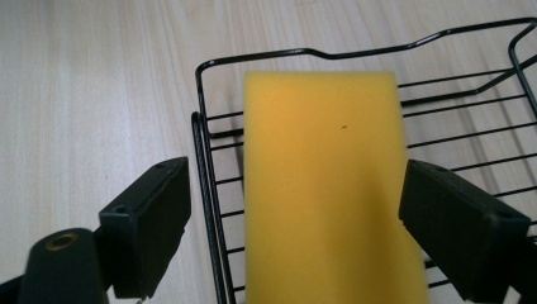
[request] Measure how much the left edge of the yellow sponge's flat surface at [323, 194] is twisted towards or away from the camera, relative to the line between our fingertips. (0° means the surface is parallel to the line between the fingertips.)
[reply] Towards the camera by 2 degrees
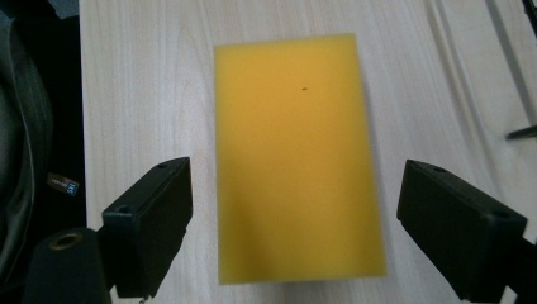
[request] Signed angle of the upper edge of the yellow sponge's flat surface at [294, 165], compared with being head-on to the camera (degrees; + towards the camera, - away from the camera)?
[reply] -8
